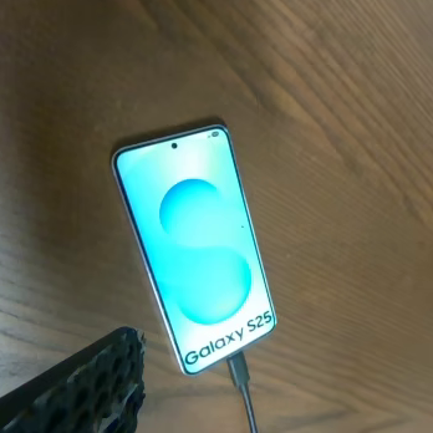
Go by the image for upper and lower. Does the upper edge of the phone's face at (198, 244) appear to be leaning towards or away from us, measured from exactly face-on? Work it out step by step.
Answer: Normal (right, down, forward): (0.39, 0.14, -0.91)
Result: Towards.
